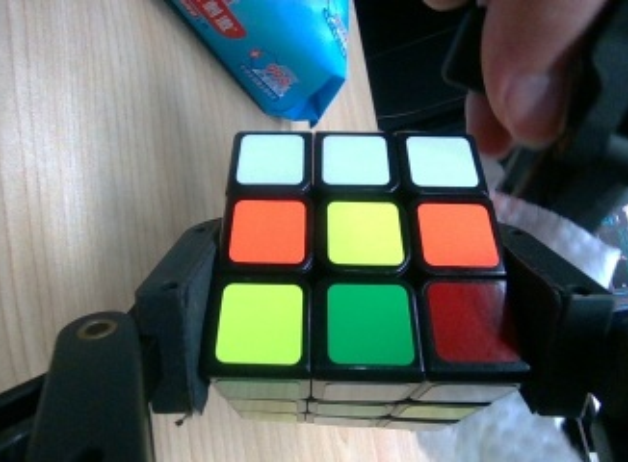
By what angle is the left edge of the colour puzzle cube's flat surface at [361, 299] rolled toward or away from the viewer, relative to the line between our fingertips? Away by 2 deg.
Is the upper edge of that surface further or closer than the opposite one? Further.
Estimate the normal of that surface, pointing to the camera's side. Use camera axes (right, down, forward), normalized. x=-0.02, y=-0.50, z=-0.87
